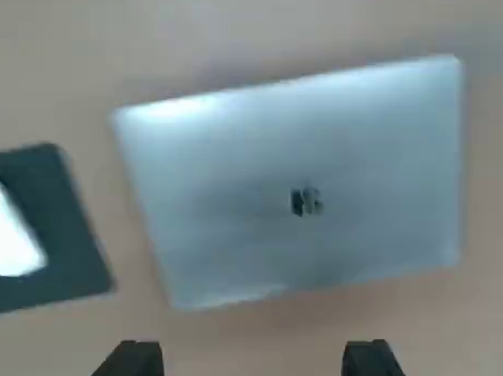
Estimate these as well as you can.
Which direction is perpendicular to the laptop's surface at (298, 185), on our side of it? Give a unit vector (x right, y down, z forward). x=-0.01, y=0.33, z=-0.94
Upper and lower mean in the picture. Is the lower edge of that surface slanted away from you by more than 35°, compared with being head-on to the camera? no
